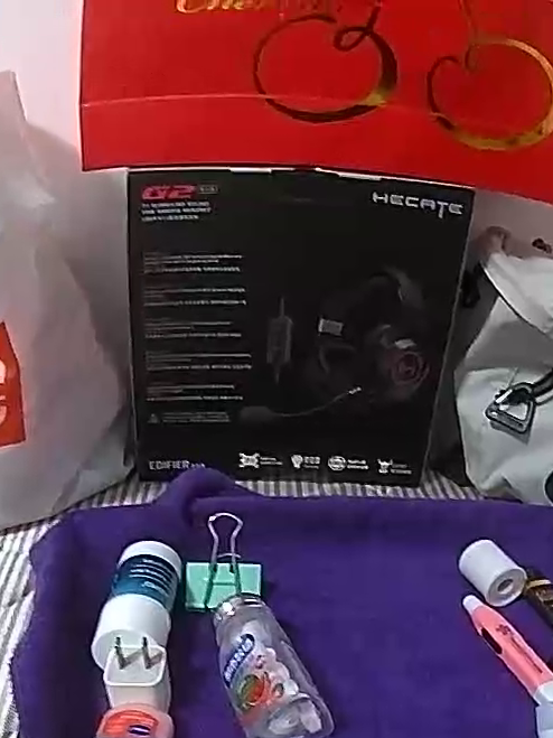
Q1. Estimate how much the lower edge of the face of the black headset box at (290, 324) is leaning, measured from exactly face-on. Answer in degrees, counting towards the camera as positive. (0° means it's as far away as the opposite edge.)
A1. -17

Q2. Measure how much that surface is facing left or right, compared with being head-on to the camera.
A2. right by 3 deg

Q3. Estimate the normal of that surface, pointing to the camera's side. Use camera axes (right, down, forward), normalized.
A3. x=0.03, y=0.36, z=-0.93

